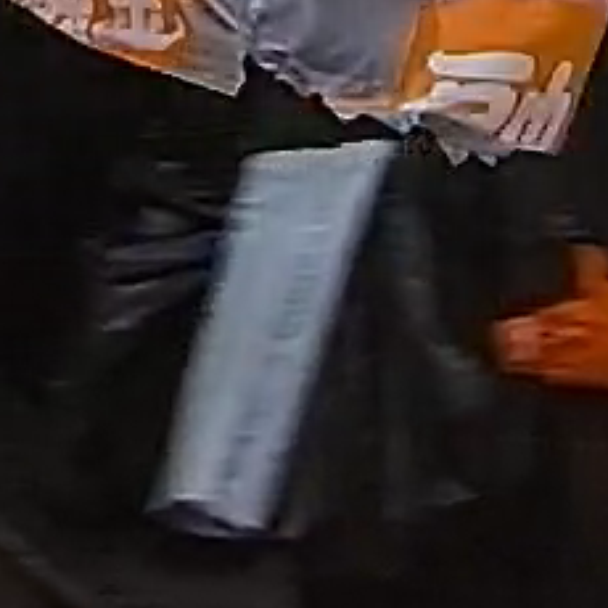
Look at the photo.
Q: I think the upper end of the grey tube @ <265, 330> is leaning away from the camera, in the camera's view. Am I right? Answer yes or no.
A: yes
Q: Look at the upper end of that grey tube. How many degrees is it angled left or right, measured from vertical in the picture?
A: right by 16 deg
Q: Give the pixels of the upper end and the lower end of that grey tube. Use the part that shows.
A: <321, 124> and <206, 533>
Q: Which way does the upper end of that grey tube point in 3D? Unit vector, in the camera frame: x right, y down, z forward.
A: [0.22, -0.90, 0.37]
